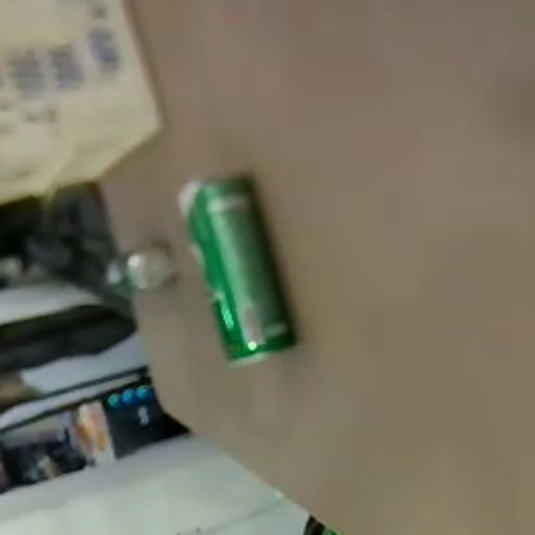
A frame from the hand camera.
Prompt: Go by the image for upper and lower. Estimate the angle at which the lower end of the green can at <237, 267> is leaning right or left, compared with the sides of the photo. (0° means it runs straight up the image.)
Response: 16° right.

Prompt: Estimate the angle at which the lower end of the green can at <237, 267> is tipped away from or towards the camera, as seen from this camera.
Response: 2° towards.

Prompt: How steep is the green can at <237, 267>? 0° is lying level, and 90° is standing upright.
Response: 1°.

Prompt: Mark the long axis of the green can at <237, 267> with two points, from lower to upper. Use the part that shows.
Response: <263, 358> and <210, 177>

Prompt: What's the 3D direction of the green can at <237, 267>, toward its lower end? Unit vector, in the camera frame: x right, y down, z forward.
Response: (0.27, 0.96, -0.02)

